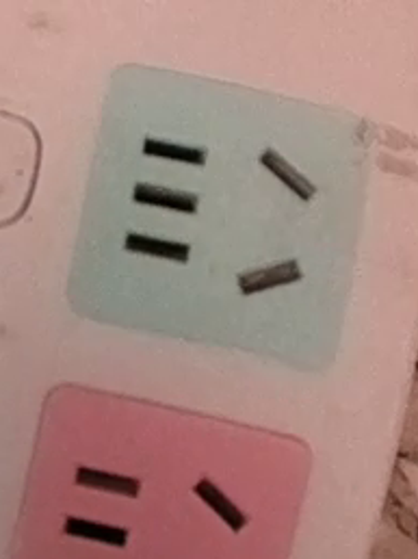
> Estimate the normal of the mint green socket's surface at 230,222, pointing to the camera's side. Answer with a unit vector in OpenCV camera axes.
x=0.14, y=-0.15, z=-0.98
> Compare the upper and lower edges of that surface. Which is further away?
Upper
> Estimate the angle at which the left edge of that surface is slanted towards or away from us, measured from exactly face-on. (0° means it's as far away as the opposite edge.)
10° towards
